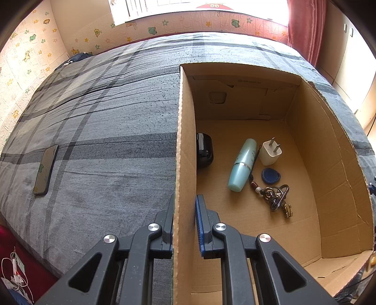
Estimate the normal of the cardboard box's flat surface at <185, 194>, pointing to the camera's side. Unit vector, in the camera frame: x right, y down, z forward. [0.95, -0.16, -0.25]
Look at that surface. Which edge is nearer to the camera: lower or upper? lower
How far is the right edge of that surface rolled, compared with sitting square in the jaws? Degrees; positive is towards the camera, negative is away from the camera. -71
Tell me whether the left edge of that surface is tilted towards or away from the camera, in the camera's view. towards
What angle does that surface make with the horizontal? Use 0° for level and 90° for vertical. 77°
